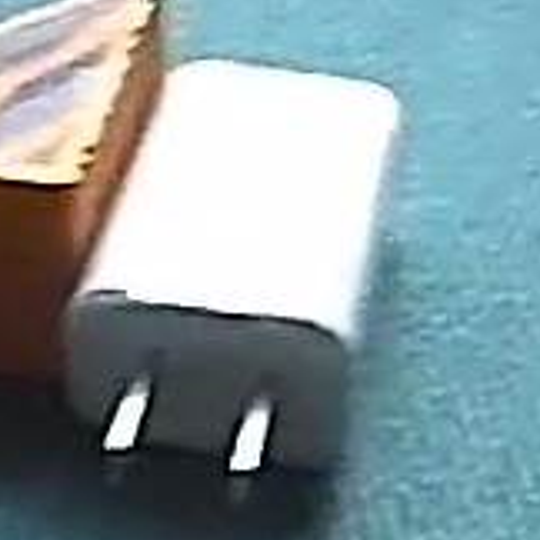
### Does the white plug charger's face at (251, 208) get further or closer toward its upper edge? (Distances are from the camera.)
Further

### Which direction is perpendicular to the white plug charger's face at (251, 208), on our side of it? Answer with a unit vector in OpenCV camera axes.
x=0.07, y=-0.76, z=-0.65

